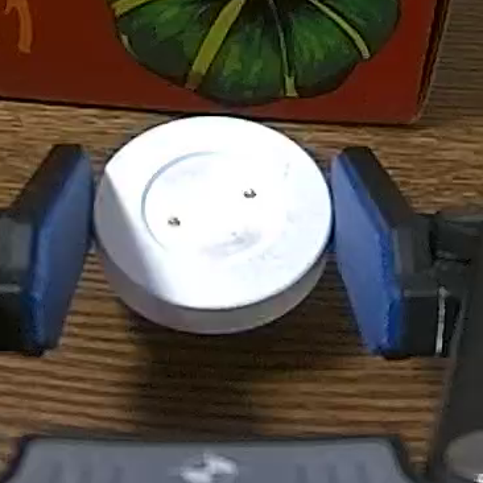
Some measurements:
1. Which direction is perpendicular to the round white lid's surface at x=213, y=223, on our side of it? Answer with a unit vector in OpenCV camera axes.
x=0.05, y=-0.60, z=-0.80
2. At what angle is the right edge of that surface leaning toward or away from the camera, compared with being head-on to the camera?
Away by 2°.
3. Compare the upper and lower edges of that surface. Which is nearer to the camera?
Lower.
